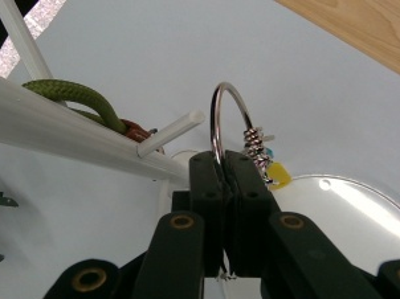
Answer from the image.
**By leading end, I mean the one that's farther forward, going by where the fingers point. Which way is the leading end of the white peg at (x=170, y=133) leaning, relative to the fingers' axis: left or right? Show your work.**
Ends: left (x=137, y=153); right (x=202, y=113)
Axis, right to left (right, down, forward): x=-0.66, y=0.31, z=0.69
Fingers: x=-0.02, y=-0.28, z=0.96
Result: Left.

